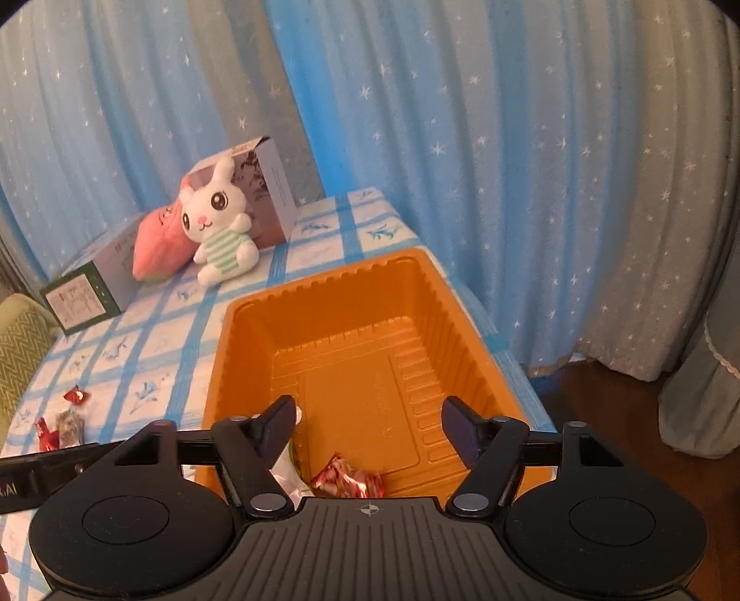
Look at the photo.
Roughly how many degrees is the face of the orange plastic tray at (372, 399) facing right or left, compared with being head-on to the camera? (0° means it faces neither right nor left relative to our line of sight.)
14° left.
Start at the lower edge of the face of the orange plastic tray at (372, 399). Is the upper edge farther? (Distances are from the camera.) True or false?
True.
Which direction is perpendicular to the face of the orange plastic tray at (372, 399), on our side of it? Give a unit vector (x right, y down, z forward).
(-0.21, -0.78, -0.59)
